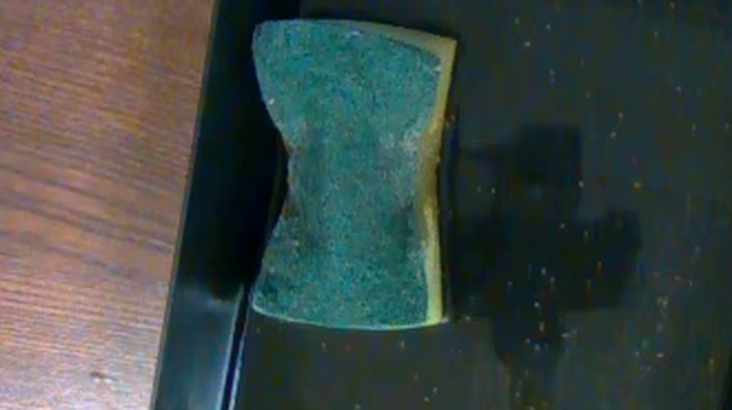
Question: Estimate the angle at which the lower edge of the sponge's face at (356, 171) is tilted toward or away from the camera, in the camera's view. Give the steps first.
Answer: Normal (right, down, forward): x=-0.14, y=0.13, z=-0.98
Result: 5 degrees away

